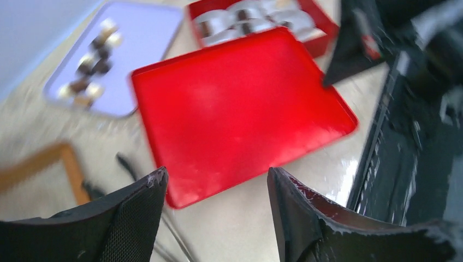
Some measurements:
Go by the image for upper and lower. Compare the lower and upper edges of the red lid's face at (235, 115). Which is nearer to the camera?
Lower
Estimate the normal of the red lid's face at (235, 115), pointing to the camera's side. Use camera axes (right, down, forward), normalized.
[0.01, -0.41, -0.91]
